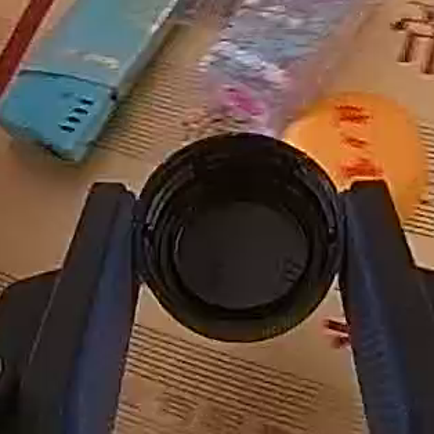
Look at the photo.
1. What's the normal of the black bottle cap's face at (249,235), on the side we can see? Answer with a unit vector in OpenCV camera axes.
[-0.19, -0.01, -0.98]
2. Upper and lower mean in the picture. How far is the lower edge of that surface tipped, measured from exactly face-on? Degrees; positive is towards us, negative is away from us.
-1
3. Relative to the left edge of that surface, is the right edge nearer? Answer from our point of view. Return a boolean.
True
